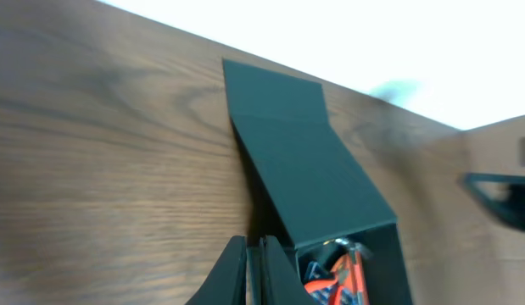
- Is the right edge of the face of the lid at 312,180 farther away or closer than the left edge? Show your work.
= Normal (right, down, forward): x=0.42, y=-0.68, z=-0.60
Result: Farther away
